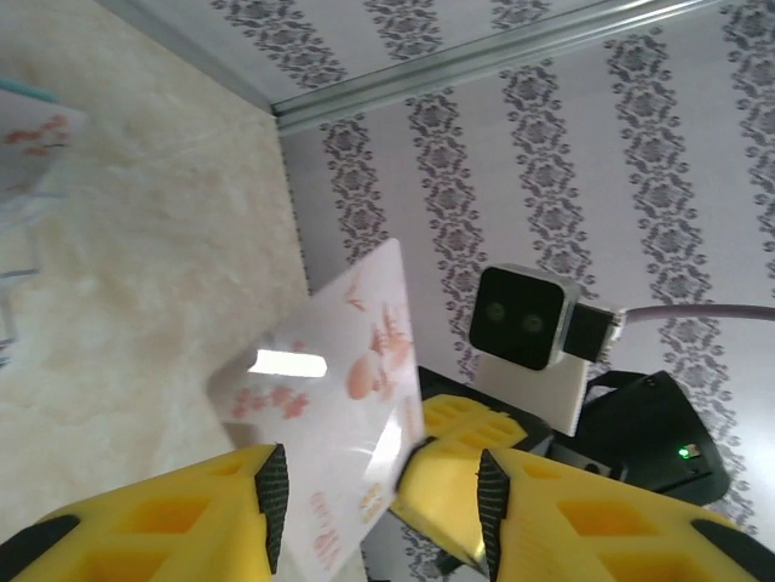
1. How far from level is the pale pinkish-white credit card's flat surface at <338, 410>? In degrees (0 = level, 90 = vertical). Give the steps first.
Normal (right, down, forward): [0.74, 0.15, -0.66]
Up: [0.96, -0.18, -0.23]
Result: 34°.
